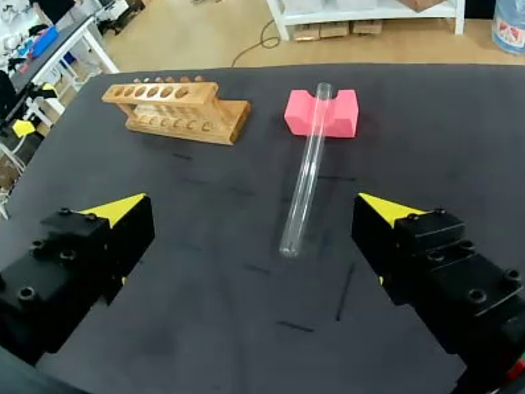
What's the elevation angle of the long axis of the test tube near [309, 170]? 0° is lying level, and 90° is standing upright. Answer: 9 degrees
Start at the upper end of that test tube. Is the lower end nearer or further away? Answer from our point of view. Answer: nearer
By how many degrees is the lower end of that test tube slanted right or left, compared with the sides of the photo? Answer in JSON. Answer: {"direction": "left", "degrees": 12}
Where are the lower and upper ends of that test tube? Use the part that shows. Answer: [289, 257] and [325, 82]
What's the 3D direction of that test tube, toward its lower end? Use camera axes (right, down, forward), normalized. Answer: x=-0.25, y=0.96, z=-0.15
